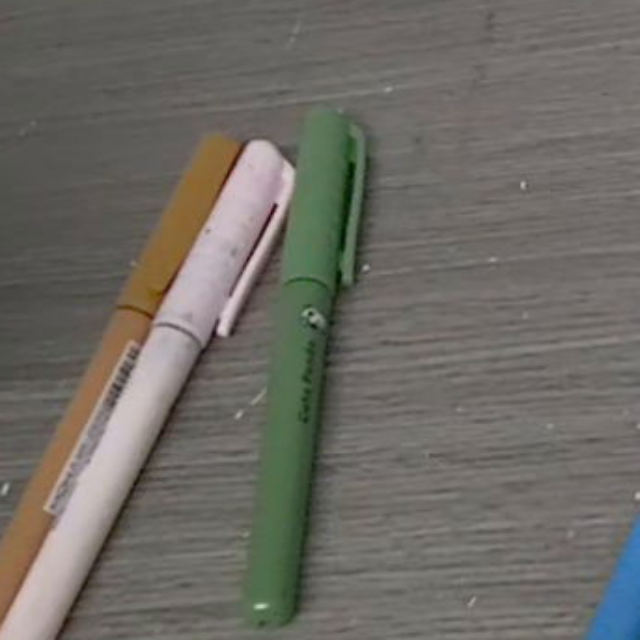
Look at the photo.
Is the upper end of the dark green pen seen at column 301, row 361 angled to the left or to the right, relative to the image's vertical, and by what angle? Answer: 8 degrees to the right
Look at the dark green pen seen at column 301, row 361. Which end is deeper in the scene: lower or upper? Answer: the upper end
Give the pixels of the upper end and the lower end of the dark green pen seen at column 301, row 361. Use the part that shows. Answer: column 337, row 110 and column 263, row 626
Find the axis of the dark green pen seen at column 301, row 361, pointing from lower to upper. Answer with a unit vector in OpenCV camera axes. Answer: x=0.10, y=-0.80, z=0.60
